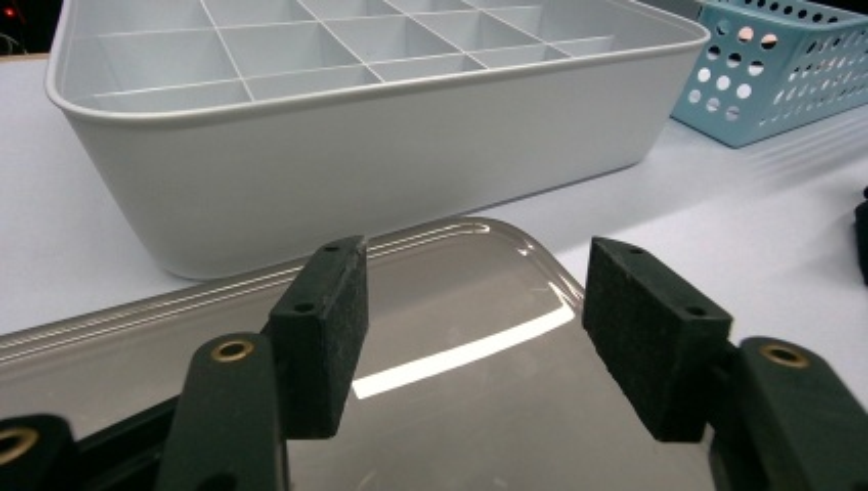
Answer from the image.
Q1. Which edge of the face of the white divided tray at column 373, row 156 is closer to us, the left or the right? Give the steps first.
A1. Normal (right, down, forward): [0.45, 0.67, -0.59]
Result: The left edge

